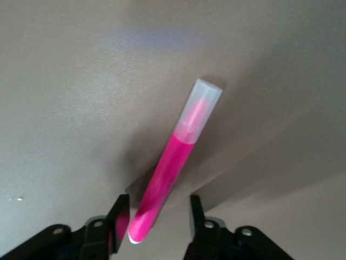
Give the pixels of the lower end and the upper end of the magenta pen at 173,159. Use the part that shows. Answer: 130,242 and 211,84
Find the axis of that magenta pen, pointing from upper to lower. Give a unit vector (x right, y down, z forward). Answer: (-0.41, 0.85, 0.33)
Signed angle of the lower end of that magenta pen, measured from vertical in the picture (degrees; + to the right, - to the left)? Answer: -27
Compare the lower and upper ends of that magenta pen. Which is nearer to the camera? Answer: the upper end
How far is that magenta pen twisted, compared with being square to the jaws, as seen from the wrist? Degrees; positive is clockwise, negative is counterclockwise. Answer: 26
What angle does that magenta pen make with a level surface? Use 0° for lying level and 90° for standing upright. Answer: 3°
